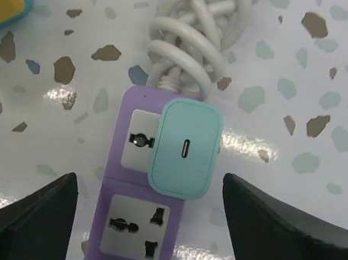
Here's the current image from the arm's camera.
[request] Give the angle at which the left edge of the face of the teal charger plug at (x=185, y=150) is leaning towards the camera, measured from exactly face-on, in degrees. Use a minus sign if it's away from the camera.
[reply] 6
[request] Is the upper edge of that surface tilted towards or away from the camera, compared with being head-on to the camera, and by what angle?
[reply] 0°.
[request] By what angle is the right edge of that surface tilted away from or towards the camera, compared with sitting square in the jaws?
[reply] 0°.
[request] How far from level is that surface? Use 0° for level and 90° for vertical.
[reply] 3°.
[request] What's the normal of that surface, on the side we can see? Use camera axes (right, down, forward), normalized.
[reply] (0.07, -0.07, -1.00)
